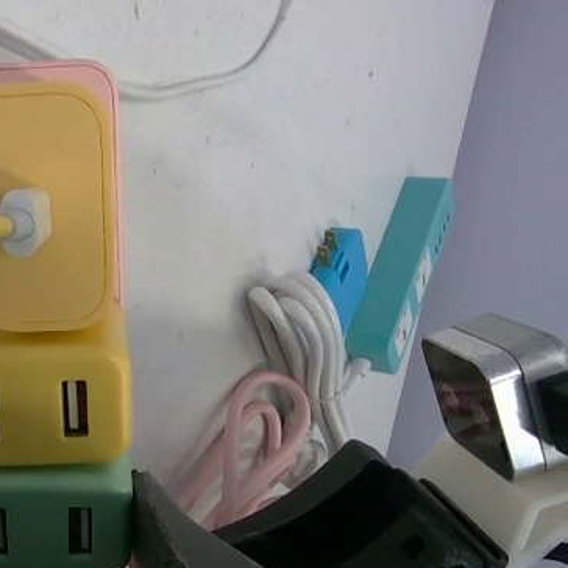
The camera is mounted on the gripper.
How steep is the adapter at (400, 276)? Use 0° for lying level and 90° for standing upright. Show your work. Ends: upper (437, 176); lower (366, 368)
Axis, lower to upper (right, down, forward): (0.32, -0.83, 0.46)
Up: (0.91, 0.14, -0.39)
Result: 0°
